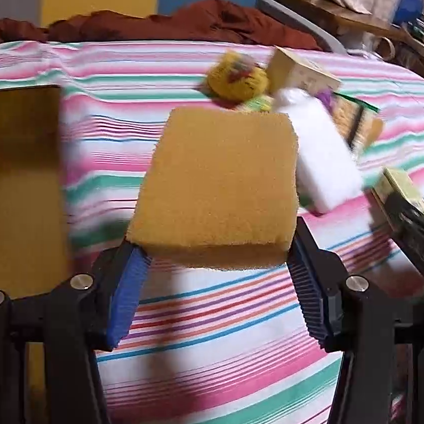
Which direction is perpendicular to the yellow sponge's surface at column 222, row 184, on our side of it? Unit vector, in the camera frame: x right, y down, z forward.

[-0.05, -0.50, -0.87]

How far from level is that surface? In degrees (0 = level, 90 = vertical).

14 degrees.

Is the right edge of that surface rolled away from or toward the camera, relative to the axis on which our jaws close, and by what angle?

Toward by 3 degrees.

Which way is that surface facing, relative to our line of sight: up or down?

Up.

